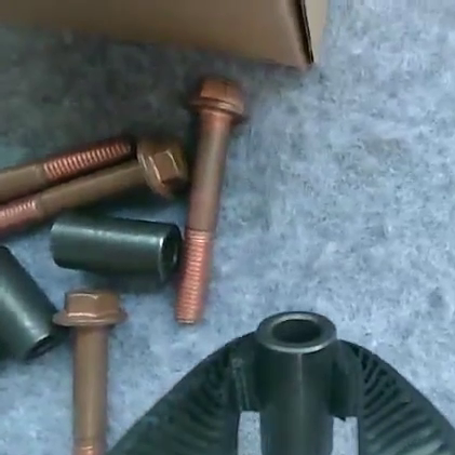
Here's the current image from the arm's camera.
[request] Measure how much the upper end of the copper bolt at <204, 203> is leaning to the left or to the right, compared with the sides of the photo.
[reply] To the right by 9°.
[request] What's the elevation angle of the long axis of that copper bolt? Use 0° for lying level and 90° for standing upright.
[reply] 0°.
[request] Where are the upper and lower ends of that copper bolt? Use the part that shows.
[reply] <223, 78> and <186, 323>
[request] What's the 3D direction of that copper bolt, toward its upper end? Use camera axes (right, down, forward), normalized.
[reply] (0.15, -0.99, -0.02)
